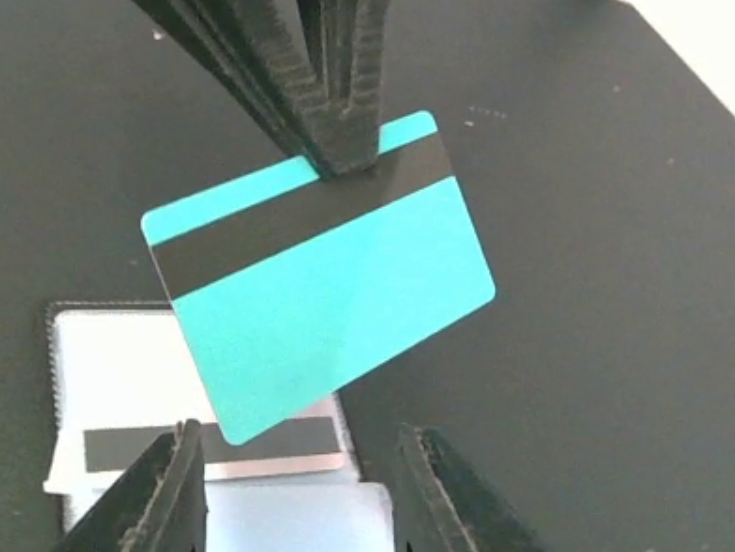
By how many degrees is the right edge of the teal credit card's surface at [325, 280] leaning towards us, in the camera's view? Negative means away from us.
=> -28
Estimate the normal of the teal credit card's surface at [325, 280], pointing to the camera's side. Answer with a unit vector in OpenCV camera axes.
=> (0.52, -0.09, -0.85)
